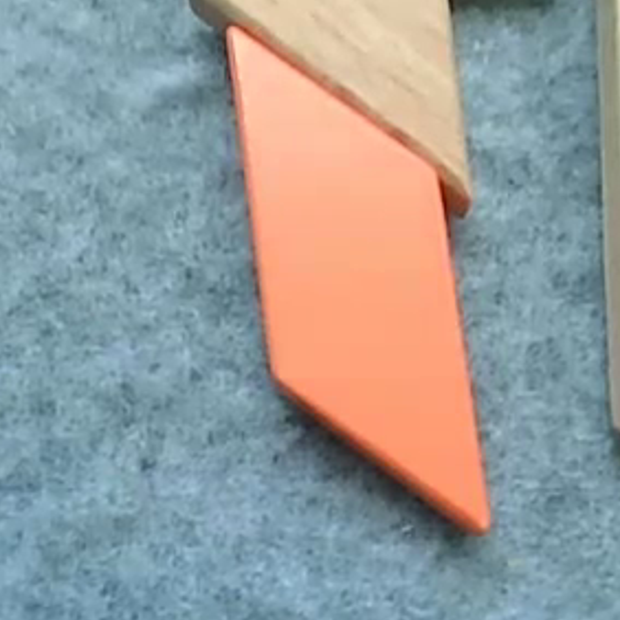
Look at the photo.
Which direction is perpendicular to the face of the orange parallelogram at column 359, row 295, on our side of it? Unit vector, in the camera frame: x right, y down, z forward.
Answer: [0.01, -0.27, -0.96]
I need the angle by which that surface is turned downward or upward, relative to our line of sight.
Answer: 17° upward.
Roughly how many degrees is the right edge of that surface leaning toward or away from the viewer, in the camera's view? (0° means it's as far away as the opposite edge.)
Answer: 4° away from the viewer.
